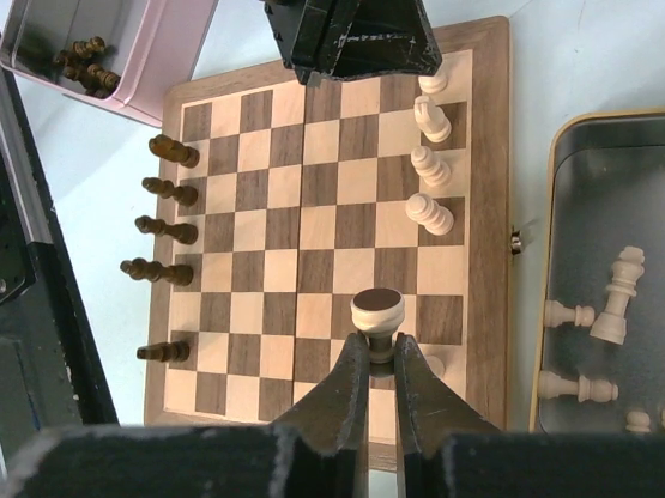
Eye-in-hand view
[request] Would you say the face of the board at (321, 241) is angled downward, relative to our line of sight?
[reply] No
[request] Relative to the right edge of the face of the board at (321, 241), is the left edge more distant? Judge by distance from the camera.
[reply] Yes
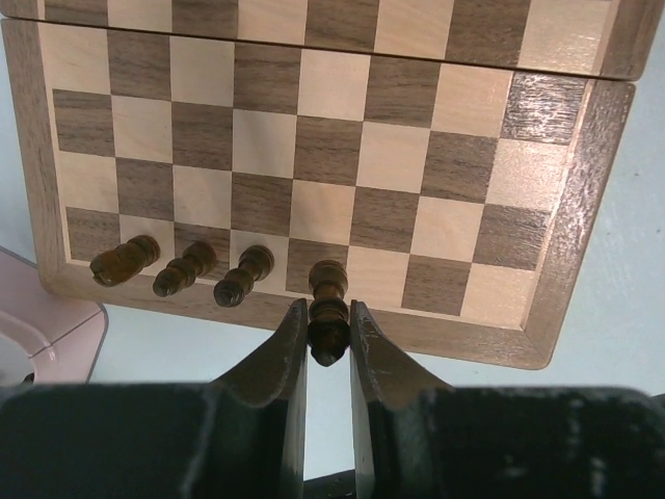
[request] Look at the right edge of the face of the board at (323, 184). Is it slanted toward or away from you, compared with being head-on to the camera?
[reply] Toward
